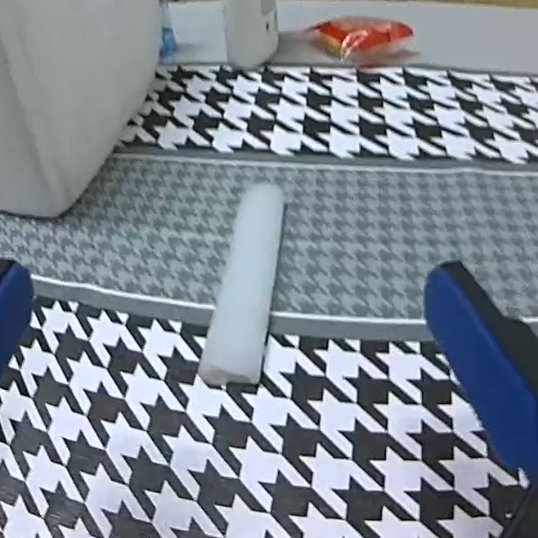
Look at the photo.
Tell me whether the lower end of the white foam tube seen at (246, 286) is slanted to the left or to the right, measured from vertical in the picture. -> To the left.
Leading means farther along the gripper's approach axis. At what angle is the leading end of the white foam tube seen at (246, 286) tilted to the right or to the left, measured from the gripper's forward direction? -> 11° to the right.
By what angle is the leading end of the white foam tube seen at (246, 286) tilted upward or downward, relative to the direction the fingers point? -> 19° upward.
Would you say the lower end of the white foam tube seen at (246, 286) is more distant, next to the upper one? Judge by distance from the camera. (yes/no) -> No.
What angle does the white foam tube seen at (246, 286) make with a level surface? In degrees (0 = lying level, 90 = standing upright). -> 1°.
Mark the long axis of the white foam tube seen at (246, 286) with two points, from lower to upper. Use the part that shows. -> (224, 388) and (266, 183)
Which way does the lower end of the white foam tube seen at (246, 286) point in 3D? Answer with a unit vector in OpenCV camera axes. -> (-0.12, 0.76, -0.63)
